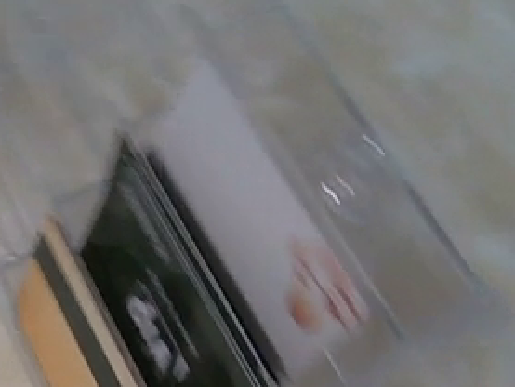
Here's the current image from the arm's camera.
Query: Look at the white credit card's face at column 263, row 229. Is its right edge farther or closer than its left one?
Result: closer
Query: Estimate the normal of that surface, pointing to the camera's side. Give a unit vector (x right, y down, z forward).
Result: (-0.67, 0.00, -0.74)
